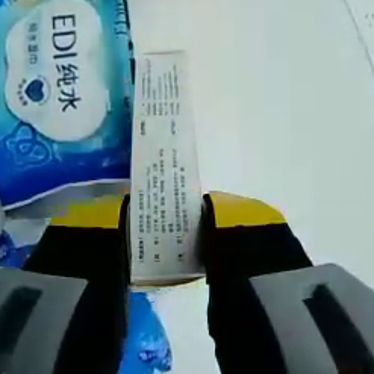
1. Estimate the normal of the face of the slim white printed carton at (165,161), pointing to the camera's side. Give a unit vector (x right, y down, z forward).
(0.03, -0.42, -0.91)
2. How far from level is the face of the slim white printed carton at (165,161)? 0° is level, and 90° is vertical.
25 degrees
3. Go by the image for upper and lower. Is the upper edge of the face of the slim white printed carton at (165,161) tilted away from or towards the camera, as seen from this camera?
Away from the camera
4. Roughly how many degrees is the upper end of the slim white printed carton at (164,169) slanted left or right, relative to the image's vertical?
Left by 1 degree
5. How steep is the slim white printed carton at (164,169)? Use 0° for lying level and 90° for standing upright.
24 degrees
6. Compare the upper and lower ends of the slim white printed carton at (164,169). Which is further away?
The upper end
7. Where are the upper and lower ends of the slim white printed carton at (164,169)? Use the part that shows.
(162,52) and (166,284)
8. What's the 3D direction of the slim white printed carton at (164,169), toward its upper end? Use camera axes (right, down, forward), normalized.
(-0.06, -0.91, 0.42)
